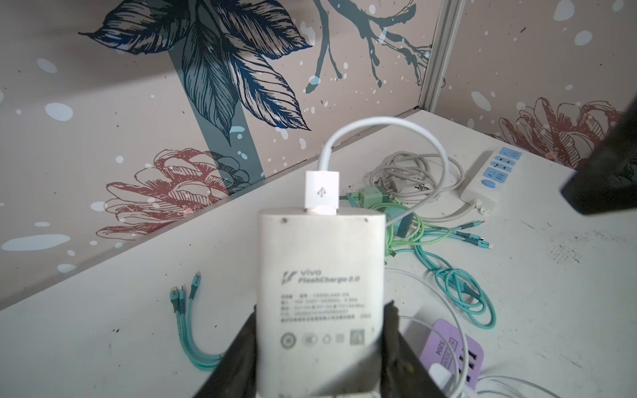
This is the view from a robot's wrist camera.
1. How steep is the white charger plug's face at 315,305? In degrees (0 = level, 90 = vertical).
49 deg.
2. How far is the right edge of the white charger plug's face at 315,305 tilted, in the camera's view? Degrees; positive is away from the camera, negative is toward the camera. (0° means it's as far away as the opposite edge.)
5
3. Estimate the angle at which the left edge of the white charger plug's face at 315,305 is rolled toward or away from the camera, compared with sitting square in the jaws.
5 deg toward.
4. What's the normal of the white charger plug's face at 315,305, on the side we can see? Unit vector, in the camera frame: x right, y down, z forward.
[0.10, 0.04, -0.99]
